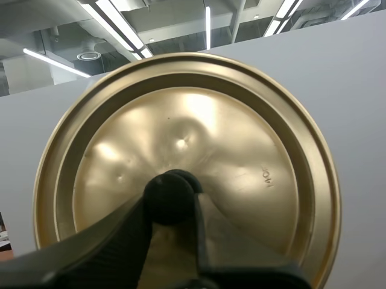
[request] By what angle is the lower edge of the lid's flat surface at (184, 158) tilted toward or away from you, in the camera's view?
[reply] toward by 6 degrees
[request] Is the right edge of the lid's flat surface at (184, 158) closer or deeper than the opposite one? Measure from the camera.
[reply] closer
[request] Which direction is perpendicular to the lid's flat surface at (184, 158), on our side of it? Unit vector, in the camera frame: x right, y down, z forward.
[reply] x=-0.11, y=-0.16, z=-0.98
